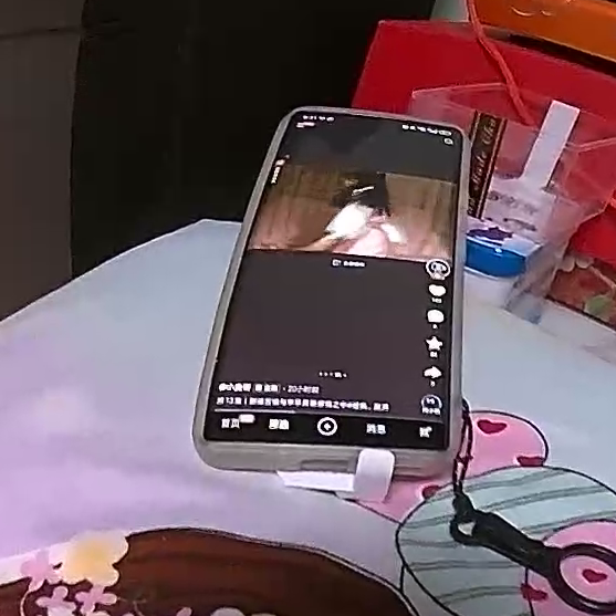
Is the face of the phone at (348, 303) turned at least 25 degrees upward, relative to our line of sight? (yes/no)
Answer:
yes
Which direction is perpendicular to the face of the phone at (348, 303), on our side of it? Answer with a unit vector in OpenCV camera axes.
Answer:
[0.02, -0.63, -0.78]
